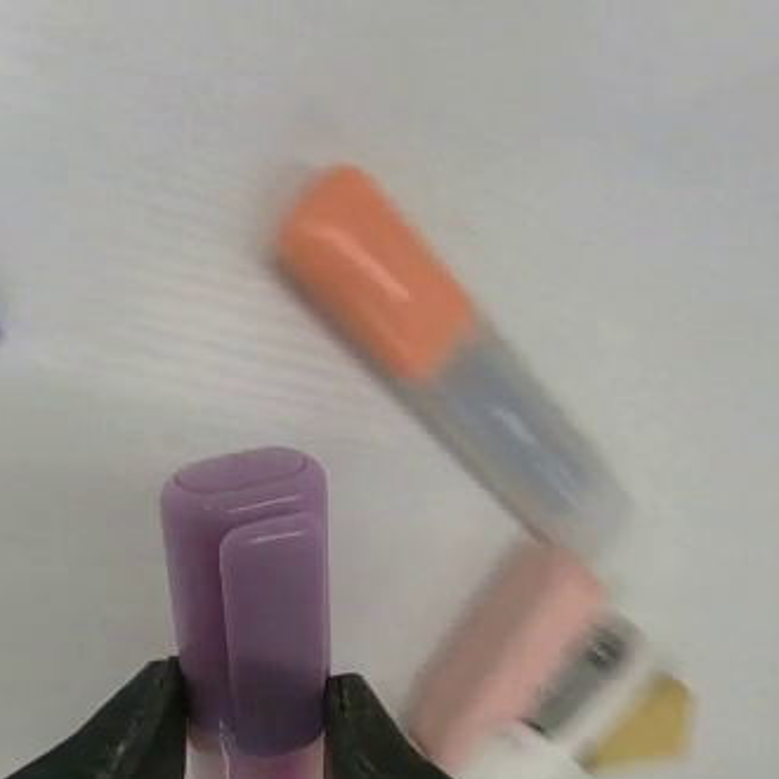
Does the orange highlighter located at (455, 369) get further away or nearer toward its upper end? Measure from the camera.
Nearer
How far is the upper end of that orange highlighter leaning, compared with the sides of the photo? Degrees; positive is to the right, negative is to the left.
-39
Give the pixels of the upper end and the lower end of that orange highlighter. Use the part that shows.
(305, 186) and (600, 548)
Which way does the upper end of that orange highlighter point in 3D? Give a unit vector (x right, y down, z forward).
x=-0.56, y=-0.62, z=-0.55
